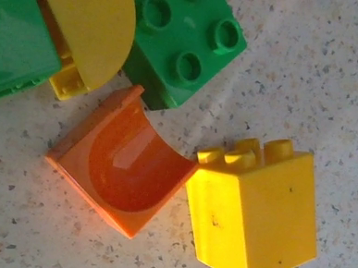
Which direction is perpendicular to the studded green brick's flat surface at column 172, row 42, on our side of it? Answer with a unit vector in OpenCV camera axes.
(0.49, 0.04, -0.87)

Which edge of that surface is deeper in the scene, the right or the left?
The right edge

